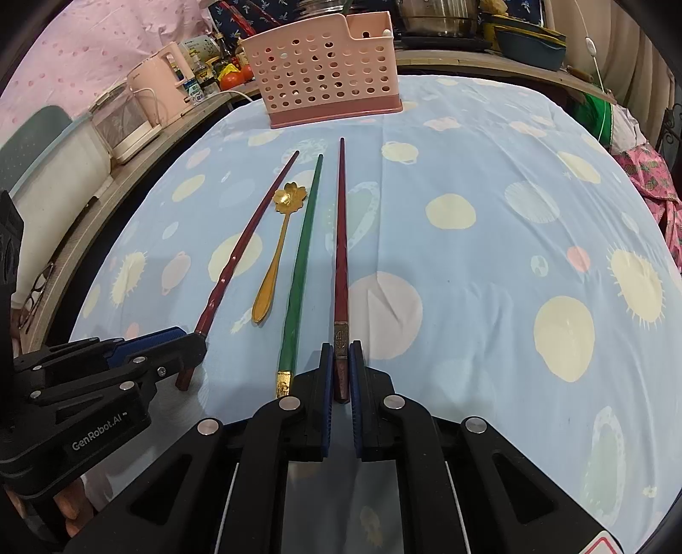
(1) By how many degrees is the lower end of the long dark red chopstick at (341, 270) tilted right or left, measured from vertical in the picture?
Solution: 0 degrees
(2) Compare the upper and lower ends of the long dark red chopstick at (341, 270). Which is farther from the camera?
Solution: upper
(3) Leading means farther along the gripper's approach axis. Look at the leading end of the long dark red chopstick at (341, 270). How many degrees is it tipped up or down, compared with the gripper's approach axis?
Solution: 42 degrees up
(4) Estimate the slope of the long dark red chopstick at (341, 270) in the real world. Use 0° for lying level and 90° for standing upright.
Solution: 1 degree
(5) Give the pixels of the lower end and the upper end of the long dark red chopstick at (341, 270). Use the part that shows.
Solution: (341, 403) and (342, 137)
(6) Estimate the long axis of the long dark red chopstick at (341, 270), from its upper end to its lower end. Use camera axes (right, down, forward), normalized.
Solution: x=0.00, y=0.82, z=-0.58
